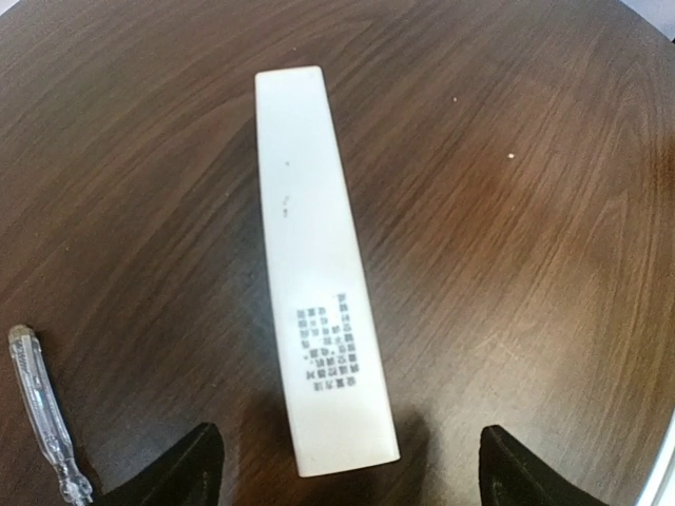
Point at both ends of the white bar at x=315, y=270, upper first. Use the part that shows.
x=291, y=68 and x=346, y=470

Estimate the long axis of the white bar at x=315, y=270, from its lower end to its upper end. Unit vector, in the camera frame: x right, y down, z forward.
(-0.15, -0.92, 0.37)

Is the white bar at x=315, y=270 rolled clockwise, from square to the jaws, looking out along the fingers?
nope

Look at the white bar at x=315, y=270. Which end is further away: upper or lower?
the upper end

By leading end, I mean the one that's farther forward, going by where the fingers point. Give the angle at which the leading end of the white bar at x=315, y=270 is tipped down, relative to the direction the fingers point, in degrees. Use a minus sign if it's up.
-46

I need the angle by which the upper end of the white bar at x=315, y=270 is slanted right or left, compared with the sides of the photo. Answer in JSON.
{"direction": "left", "degrees": 8}

